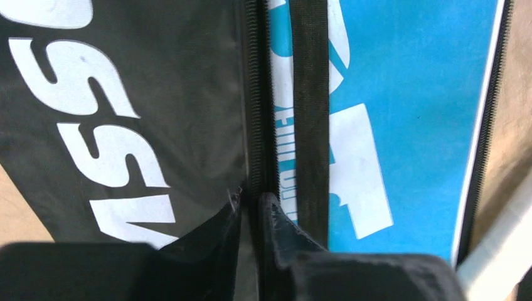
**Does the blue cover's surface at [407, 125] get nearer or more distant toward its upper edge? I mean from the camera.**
nearer

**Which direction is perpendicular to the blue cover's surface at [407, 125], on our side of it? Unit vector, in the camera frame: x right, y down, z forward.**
x=0.00, y=0.29, z=-0.96

